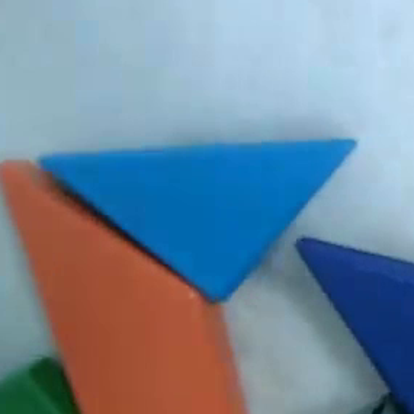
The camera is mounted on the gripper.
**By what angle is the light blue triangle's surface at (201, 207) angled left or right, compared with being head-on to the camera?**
Left by 19°.

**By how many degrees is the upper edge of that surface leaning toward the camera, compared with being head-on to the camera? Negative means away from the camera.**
9

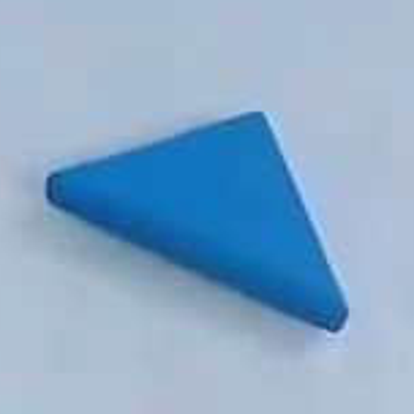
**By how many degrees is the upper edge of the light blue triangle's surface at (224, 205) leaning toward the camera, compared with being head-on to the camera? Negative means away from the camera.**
-26

